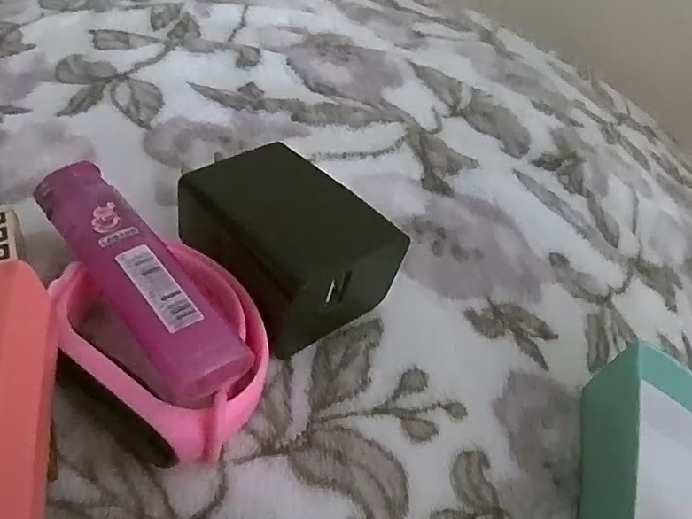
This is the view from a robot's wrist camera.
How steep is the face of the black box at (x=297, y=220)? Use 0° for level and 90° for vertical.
4 deg.
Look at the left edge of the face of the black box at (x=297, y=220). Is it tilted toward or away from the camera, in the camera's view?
Toward.
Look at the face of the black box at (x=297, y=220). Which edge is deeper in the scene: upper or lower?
Upper.
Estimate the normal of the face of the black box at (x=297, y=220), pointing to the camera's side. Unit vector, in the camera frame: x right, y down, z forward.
(0.22, -0.70, -0.68)
